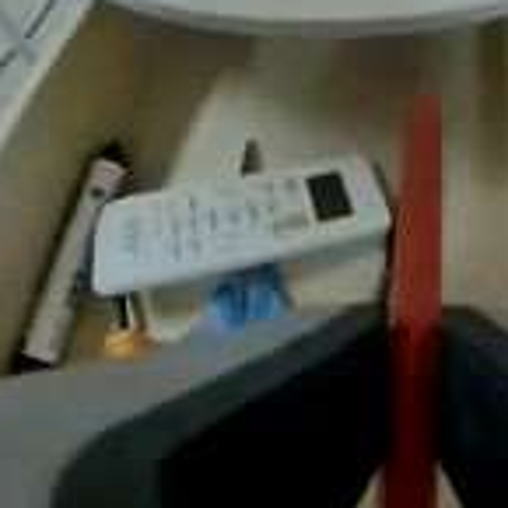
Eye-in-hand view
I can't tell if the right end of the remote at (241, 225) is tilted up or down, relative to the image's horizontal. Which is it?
Up
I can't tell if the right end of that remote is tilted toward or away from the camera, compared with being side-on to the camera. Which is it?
Toward the camera
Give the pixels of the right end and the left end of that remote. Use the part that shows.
(384, 192) and (87, 255)
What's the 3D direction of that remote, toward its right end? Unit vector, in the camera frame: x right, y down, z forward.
x=0.97, y=-0.21, z=-0.15
